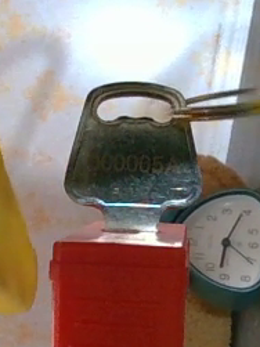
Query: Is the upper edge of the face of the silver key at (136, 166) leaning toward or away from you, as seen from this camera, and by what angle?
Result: Away by 15°.
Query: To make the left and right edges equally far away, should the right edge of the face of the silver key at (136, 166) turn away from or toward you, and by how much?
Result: Turn it away from me by 2°.
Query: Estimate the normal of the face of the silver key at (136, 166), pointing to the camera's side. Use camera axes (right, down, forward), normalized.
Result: (-0.04, -0.25, -0.97)
